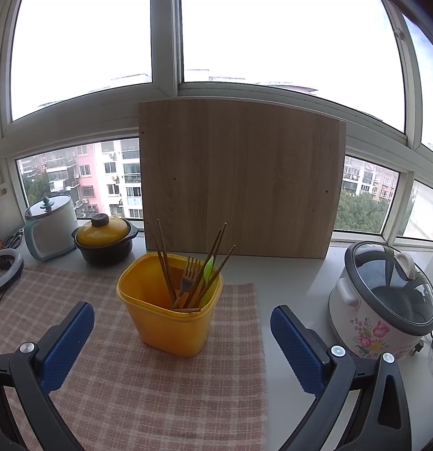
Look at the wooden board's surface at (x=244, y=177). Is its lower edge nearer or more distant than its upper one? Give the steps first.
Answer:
Normal (right, down, forward): [0.01, 0.36, -0.93]
Result: More distant.
